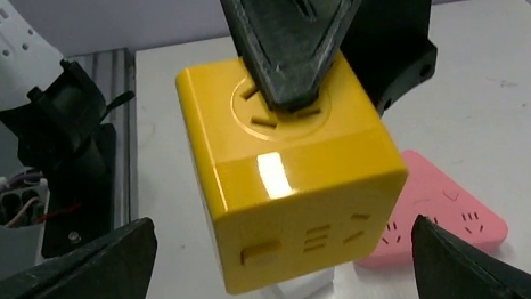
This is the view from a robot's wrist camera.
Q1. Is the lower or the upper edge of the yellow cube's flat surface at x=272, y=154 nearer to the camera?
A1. The lower edge.

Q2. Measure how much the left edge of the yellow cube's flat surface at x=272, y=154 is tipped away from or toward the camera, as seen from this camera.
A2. Away from the camera by 1°.

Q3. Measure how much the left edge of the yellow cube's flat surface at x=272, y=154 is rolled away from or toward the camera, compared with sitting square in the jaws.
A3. Toward the camera by 3°.

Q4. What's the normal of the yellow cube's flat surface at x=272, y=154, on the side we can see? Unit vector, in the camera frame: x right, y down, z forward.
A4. x=-0.03, y=-0.56, z=-0.83

